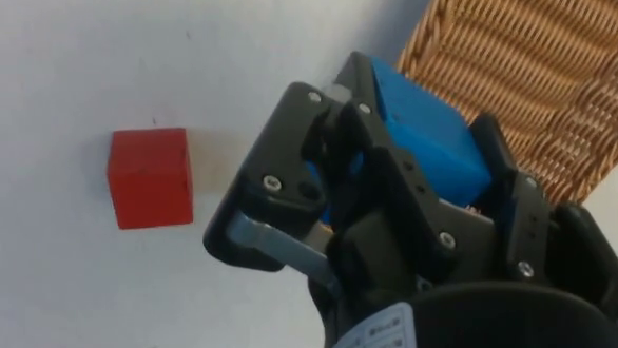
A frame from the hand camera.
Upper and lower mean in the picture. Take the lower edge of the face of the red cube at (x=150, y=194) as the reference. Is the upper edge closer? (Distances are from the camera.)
yes
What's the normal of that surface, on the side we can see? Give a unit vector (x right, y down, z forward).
[0.15, 0.58, -0.80]
